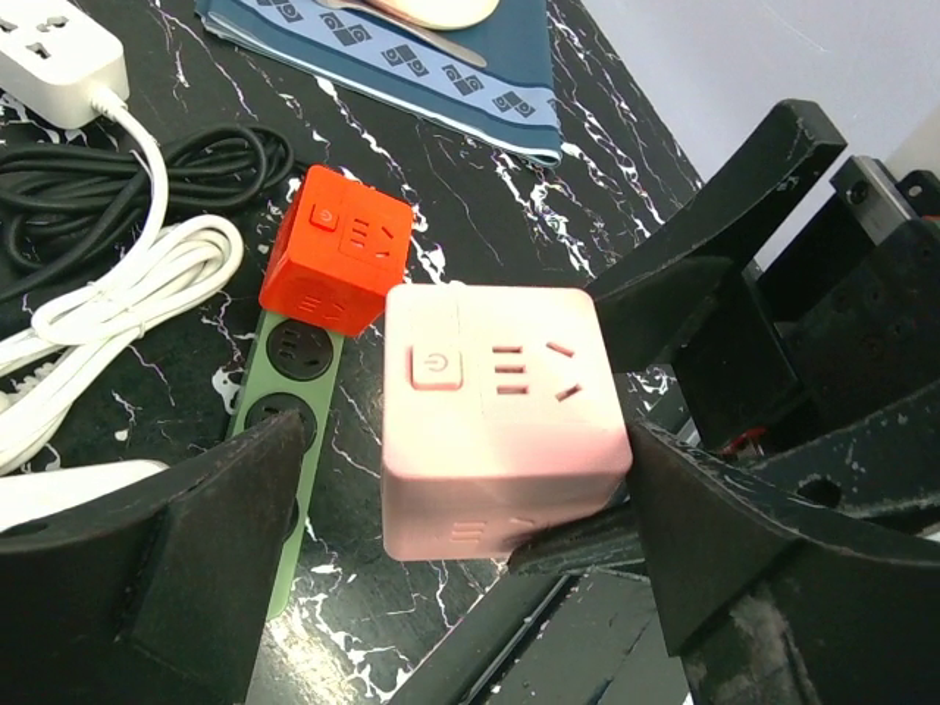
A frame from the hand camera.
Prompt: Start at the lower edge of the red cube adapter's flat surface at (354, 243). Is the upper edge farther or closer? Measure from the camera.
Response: Farther.

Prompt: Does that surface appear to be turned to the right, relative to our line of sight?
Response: Yes.

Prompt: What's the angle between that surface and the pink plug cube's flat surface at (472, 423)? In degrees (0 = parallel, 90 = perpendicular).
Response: 28 degrees.

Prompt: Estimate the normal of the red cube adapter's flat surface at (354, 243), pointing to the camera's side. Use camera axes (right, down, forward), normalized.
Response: x=0.51, y=-0.31, z=-0.80

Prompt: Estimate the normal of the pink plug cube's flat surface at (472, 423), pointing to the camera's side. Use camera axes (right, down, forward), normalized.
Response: x=0.13, y=-0.59, z=-0.80

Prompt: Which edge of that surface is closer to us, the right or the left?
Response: The left edge.

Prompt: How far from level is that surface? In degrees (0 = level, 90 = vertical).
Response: 27 degrees.

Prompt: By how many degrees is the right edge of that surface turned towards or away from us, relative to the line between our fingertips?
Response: Away from us by 7 degrees.

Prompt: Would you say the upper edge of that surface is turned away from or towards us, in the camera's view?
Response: Away from us.

